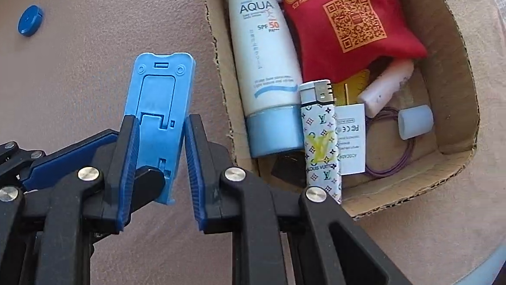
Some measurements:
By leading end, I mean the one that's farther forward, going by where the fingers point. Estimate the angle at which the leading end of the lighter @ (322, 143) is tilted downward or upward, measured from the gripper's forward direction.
52 degrees upward
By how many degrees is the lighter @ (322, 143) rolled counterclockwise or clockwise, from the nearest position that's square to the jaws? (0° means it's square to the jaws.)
4 degrees counterclockwise
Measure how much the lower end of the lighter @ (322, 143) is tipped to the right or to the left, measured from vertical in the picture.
7 degrees to the right
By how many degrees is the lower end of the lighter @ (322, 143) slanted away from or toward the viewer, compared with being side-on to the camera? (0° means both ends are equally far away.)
0 degrees
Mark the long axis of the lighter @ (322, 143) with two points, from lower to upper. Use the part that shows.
(327, 206) and (311, 81)
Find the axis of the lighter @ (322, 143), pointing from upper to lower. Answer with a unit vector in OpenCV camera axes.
(0.13, 0.99, -0.04)
